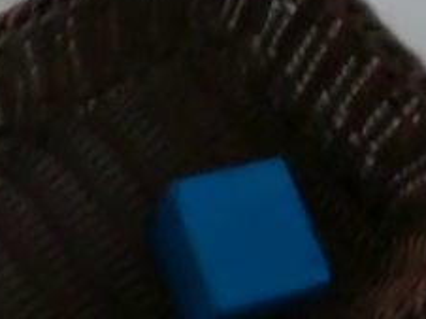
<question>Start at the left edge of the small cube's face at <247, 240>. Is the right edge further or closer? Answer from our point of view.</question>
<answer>Further.</answer>
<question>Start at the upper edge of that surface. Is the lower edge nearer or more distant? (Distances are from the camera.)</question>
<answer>Nearer.</answer>
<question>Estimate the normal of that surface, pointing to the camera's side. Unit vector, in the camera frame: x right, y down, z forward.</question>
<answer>(0.27, -0.36, -0.89)</answer>
